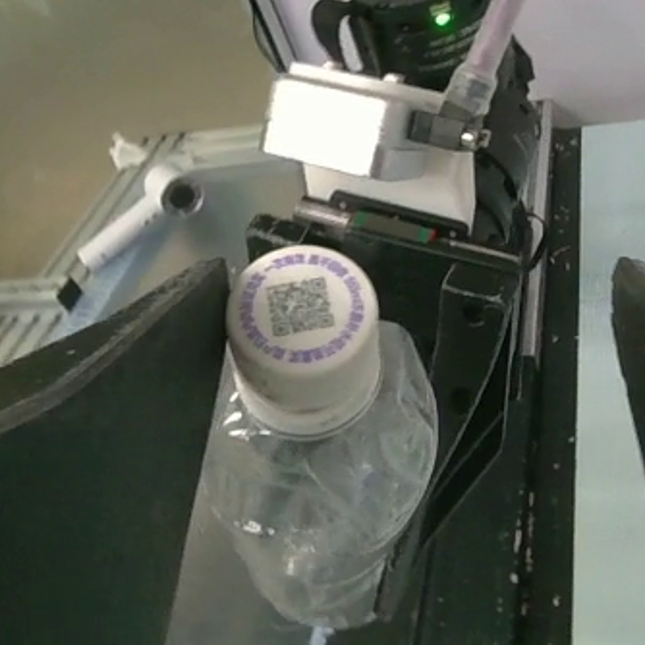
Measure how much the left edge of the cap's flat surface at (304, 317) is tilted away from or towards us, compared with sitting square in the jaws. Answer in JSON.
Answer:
{"direction": "away", "degrees": 3}
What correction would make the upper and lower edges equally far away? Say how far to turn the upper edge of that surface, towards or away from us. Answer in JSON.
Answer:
{"turn": "towards", "degrees": 28}
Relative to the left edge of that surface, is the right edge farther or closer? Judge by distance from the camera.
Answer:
closer
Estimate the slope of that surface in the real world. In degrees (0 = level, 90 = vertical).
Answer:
17°
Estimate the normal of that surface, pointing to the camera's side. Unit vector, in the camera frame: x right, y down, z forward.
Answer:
[-0.17, -0.46, -0.87]
